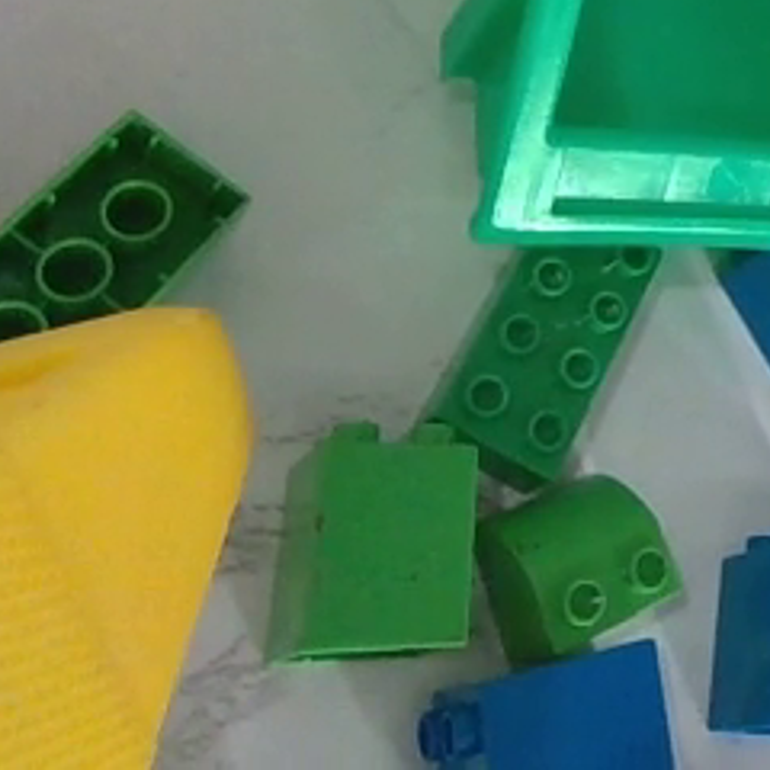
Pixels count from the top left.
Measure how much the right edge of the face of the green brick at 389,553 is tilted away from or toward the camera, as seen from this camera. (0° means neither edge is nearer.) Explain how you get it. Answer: Normal (right, down, forward): (0.25, -0.21, -0.94)
Result: 15° away from the camera
